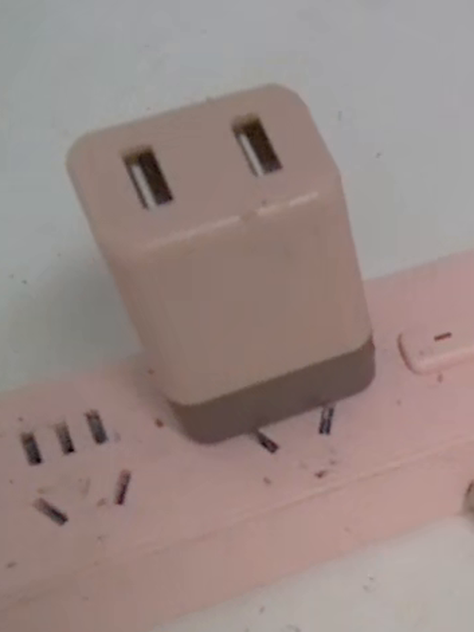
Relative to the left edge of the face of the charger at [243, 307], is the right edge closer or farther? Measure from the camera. Farther.
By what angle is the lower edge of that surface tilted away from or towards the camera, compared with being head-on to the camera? Away from the camera by 40°.
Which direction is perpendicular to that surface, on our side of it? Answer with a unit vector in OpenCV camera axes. x=0.27, y=0.62, z=-0.74
